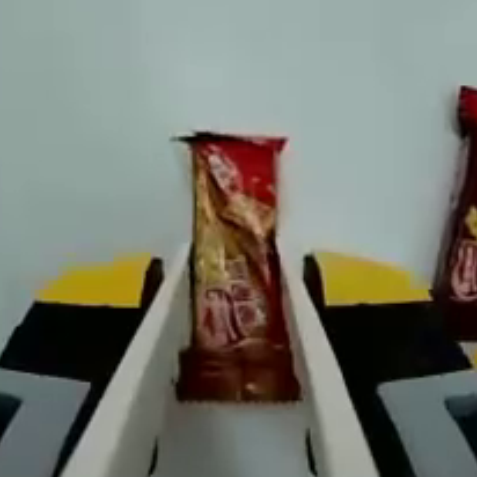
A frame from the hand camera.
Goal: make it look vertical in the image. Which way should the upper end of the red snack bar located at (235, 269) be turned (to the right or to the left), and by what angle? Turn it to the right by 2°.
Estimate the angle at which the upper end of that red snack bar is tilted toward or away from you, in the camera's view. Away from me by 16°.
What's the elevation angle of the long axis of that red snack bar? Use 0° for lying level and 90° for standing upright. 4°.
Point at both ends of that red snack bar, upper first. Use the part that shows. (231, 134) and (238, 402)
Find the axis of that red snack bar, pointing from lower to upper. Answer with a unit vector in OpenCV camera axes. x=-0.03, y=-0.95, z=0.32
